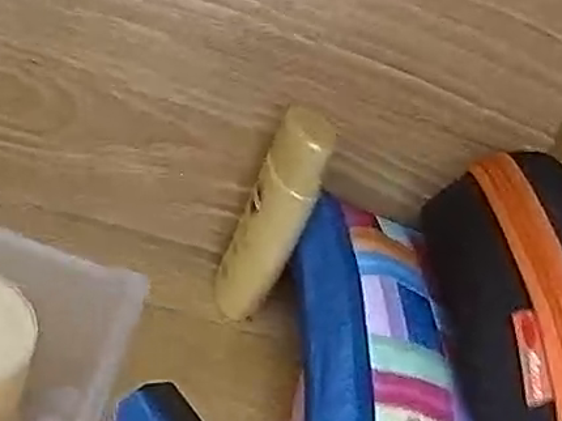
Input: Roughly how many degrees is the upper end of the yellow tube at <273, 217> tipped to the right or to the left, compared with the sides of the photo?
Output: 24° right
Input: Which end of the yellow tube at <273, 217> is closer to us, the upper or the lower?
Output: Upper
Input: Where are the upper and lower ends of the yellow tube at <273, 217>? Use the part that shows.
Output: <316, 113> and <224, 319>
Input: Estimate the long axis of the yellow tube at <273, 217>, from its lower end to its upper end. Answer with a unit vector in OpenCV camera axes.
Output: (0.38, -0.80, -0.47)
